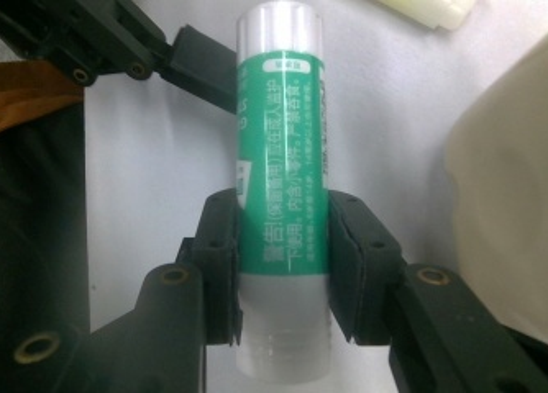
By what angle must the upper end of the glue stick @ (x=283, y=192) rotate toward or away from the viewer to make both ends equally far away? Turn it 2° away from the viewer.
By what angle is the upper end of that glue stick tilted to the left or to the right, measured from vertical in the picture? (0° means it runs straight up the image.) 0°.
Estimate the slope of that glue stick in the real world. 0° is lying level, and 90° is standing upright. 12°.
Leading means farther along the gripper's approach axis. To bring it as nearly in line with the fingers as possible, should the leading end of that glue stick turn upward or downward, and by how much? Turn it 74° down.
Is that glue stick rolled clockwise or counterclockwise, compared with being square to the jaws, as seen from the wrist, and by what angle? 1° CCW.
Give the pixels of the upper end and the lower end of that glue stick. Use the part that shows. (x=281, y=1) and (x=284, y=382)
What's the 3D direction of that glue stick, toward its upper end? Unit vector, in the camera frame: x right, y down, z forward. [-0.01, -1.00, -0.03]
